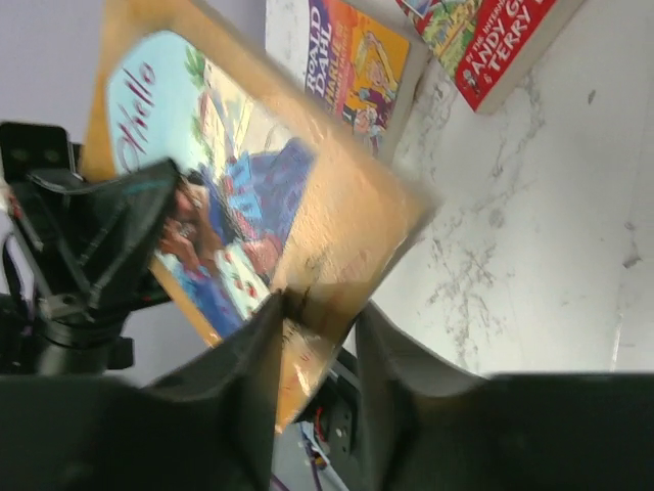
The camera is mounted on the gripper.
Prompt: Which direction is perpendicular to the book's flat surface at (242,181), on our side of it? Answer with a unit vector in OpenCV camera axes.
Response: x=-0.62, y=0.21, z=-0.76

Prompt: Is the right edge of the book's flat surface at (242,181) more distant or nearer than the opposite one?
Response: nearer

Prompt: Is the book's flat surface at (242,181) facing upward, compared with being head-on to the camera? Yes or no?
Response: no

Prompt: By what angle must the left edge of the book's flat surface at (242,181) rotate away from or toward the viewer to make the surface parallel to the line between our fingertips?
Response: turn it toward the viewer by 39°

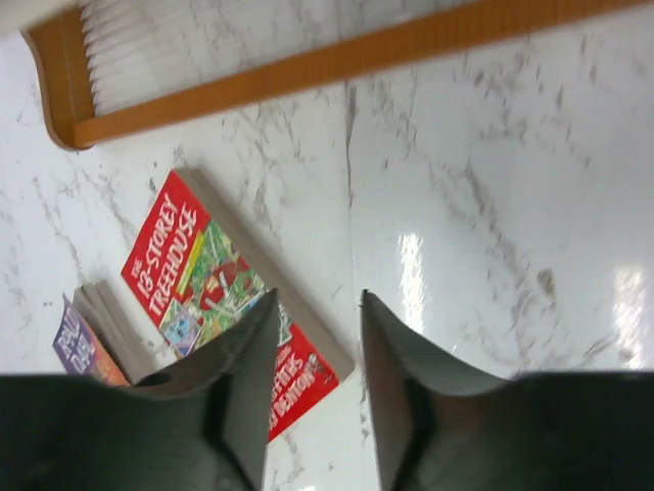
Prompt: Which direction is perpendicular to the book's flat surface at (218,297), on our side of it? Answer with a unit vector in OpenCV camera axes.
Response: x=-0.52, y=0.17, z=-0.83

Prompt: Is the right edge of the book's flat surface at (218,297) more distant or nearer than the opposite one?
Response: nearer

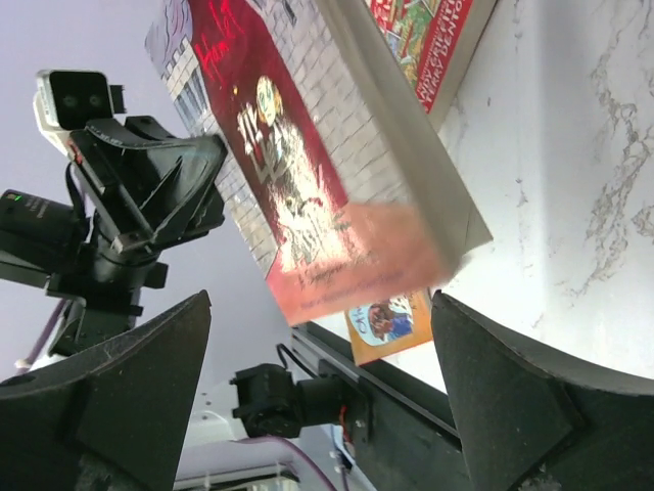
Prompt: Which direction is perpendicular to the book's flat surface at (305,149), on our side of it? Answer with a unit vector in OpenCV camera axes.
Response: x=-0.66, y=0.31, z=-0.69

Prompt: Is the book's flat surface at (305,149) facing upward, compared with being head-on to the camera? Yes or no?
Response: no

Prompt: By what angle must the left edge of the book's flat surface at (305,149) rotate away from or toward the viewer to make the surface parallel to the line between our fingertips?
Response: turn it toward the viewer by 42°

